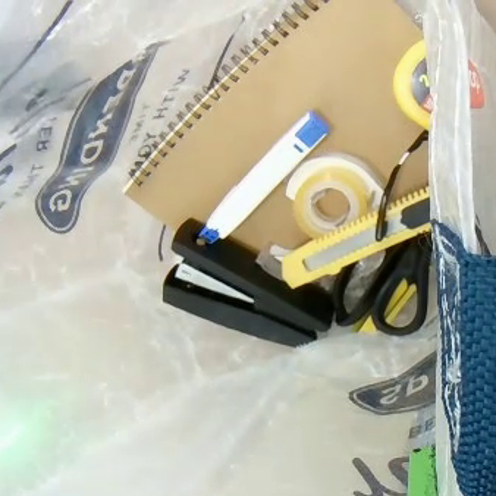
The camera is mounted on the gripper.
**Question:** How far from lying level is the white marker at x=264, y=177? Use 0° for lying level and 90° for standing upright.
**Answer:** 4 degrees

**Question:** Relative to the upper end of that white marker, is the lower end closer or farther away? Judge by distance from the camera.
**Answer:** farther away

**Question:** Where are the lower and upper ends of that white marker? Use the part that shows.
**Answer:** x=206, y=241 and x=324, y=117

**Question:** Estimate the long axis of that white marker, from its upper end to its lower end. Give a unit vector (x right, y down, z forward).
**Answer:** x=-0.63, y=0.68, z=0.37

